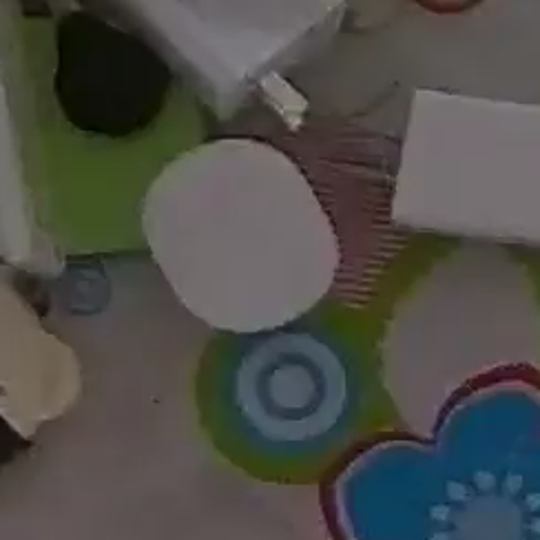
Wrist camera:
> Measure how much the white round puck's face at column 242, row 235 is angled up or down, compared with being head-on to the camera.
Down by 2 deg.
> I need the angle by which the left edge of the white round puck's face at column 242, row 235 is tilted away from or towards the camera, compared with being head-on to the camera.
Towards by 2 deg.
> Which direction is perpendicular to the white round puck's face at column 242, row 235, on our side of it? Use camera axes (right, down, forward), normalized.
(0.05, 0.06, -1.00)
